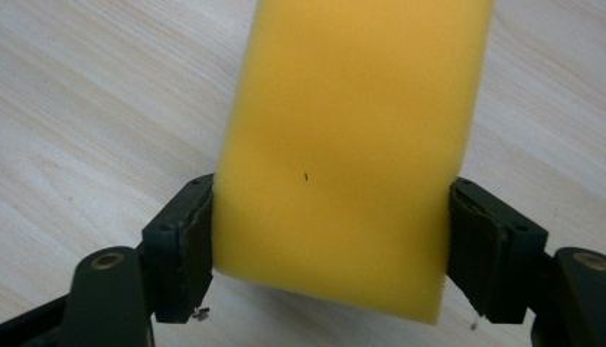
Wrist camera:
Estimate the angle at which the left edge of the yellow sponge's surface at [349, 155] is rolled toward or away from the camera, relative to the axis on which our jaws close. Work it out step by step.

Normal (right, down, forward): [0.00, -0.01, -1.00]
Line between the fingertips: [1.00, 0.01, 0.02]
Result: away from the camera by 1 deg

